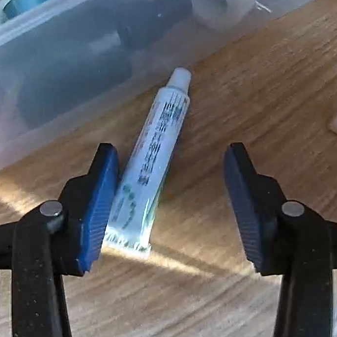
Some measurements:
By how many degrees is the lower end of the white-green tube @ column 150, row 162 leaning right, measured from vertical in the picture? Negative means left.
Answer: -19
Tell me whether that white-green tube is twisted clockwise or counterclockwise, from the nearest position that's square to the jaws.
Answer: Clockwise.
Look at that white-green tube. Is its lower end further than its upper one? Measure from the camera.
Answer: No.
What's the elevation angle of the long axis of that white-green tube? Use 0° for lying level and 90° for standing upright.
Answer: 2°.
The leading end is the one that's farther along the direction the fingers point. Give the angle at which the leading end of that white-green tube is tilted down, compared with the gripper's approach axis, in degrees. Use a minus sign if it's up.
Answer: -43
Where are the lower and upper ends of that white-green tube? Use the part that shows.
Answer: column 117, row 255 and column 182, row 68
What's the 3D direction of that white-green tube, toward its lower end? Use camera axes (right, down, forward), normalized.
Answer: x=-0.30, y=0.93, z=-0.23
